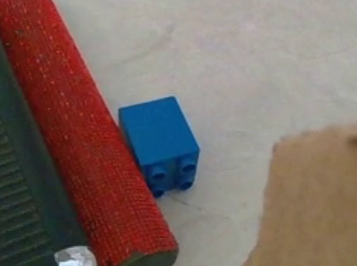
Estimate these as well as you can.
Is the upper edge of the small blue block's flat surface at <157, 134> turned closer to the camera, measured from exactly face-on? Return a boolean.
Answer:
False
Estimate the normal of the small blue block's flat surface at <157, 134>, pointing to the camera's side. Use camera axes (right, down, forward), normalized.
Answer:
[0.08, -0.60, -0.79]
